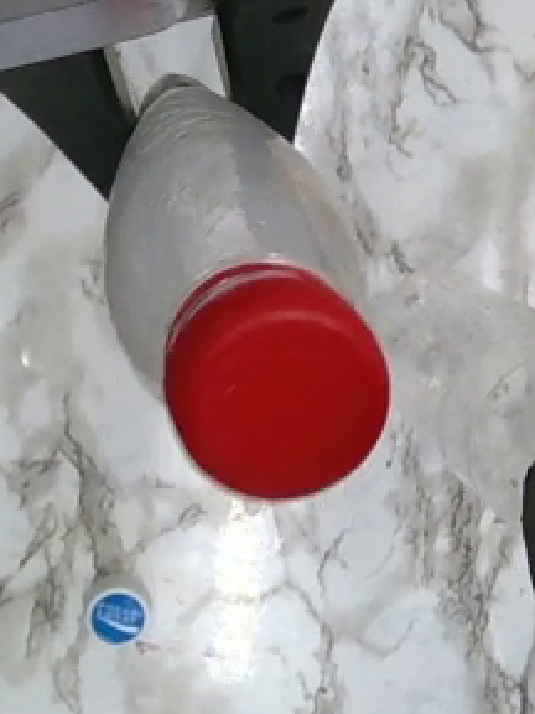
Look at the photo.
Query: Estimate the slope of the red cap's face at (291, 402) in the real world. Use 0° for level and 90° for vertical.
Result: 5 degrees
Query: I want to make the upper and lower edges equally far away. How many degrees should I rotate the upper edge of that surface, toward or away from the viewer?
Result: Turn it away from the viewer by 17 degrees
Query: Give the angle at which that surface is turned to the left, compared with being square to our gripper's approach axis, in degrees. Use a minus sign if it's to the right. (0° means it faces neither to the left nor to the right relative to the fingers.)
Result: -7
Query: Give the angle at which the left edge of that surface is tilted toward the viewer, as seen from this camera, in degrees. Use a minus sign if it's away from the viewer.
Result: 7
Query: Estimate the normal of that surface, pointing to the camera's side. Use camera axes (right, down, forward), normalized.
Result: x=0.09, y=0.25, z=-0.96
